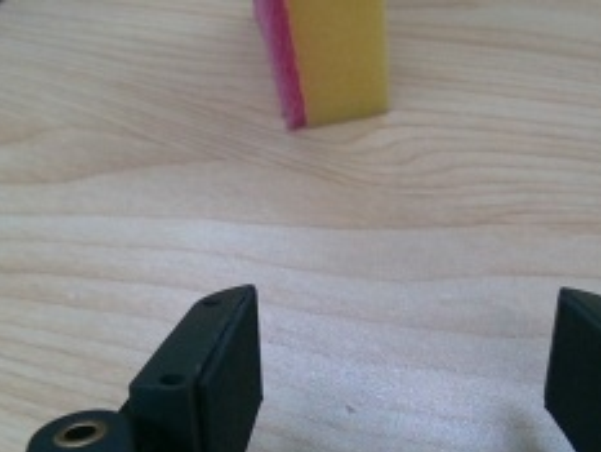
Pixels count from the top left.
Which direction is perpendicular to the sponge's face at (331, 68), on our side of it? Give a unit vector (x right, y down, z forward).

(0.15, 0.71, -0.69)

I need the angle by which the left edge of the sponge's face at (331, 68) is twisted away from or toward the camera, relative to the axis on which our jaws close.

12 degrees toward

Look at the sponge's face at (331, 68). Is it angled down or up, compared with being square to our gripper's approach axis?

down

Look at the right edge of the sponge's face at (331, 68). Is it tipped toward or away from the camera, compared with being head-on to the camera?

away

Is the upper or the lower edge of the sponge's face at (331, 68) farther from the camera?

lower

